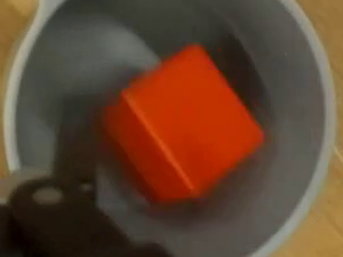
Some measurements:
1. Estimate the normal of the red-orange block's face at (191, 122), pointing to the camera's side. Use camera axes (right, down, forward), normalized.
x=0.30, y=0.09, z=-0.95
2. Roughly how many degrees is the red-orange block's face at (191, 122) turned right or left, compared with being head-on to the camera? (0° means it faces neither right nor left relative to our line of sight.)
Right by 19°.
